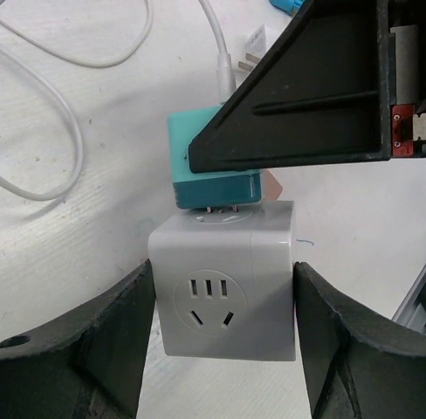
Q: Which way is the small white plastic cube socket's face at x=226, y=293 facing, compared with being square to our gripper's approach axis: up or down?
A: up
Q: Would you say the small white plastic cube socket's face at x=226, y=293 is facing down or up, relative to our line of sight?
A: down
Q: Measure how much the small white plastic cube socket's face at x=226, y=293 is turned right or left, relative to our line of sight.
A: left by 13 degrees
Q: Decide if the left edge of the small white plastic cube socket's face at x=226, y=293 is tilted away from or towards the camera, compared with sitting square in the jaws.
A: away
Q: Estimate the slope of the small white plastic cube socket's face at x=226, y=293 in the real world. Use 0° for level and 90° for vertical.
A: 47 degrees
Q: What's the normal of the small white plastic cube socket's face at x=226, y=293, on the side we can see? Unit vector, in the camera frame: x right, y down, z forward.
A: (-0.25, 0.13, -0.96)
